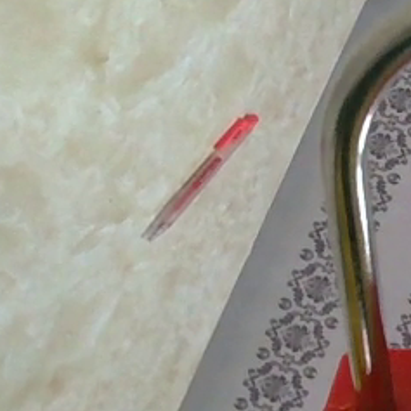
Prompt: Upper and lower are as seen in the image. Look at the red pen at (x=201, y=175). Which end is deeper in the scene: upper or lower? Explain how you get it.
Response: Ends: upper (x=253, y=113); lower (x=147, y=239)
Axis, lower to upper (right, down, forward): x=0.52, y=-0.70, z=0.49
Result: the upper end

